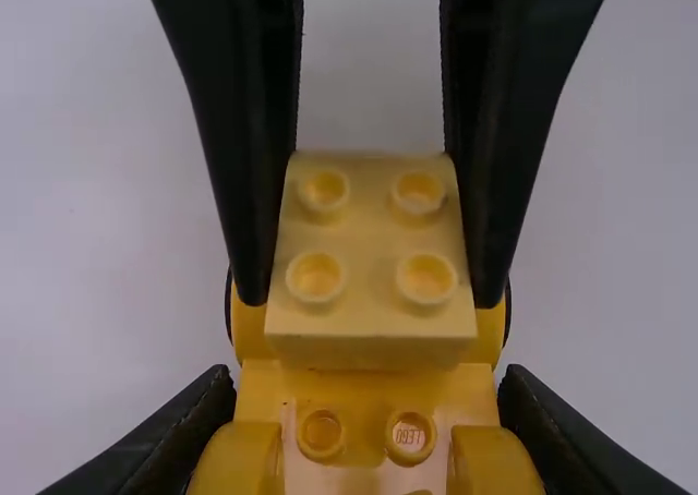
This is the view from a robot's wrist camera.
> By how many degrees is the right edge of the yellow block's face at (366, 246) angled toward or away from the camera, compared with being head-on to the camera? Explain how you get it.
Normal (right, down, forward): [-0.04, -0.41, -0.91]
Result: 0°
